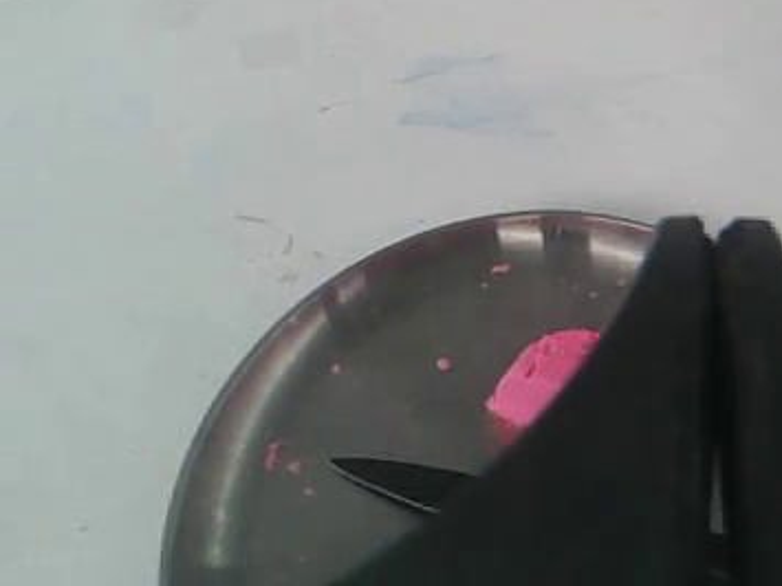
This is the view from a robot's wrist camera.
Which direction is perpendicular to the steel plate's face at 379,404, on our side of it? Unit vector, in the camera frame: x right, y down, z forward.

x=-0.04, y=-0.57, z=-0.82

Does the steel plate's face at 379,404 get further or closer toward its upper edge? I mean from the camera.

Further

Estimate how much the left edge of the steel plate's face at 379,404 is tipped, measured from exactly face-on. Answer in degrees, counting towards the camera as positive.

-3

